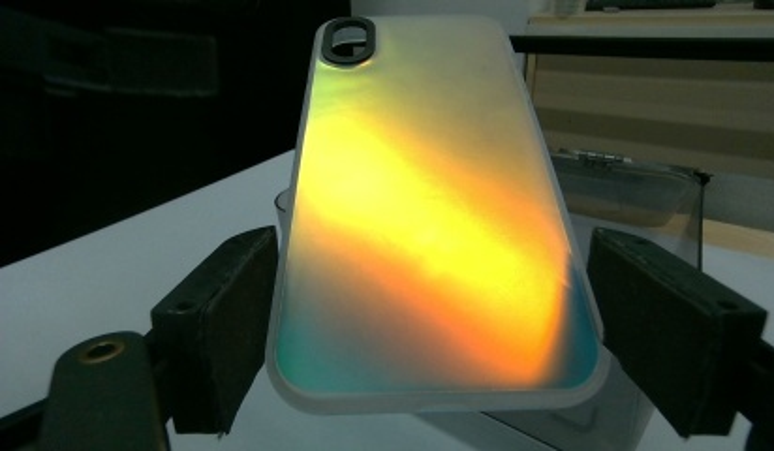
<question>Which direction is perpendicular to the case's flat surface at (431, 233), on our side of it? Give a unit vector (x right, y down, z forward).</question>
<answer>[-0.01, -0.54, -0.84]</answer>
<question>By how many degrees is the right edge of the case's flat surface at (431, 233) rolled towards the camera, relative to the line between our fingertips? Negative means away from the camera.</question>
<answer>0</answer>
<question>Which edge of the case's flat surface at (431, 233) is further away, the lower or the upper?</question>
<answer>The upper edge.</answer>
